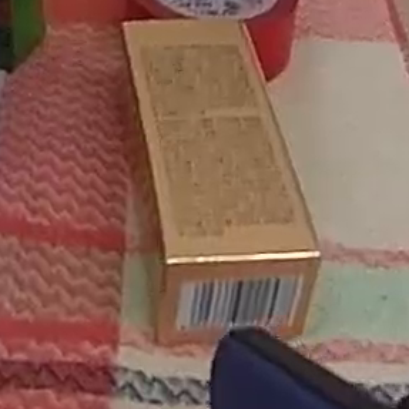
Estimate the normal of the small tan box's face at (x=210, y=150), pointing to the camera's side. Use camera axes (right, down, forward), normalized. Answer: (0.08, -0.73, -0.68)
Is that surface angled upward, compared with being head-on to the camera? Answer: Yes.
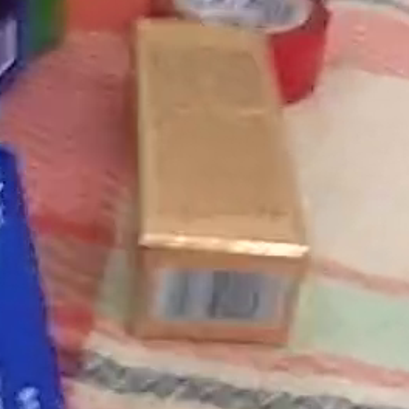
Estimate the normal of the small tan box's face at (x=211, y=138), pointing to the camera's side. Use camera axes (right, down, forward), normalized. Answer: (0.10, -0.78, -0.61)
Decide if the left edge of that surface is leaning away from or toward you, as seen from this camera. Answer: Toward.
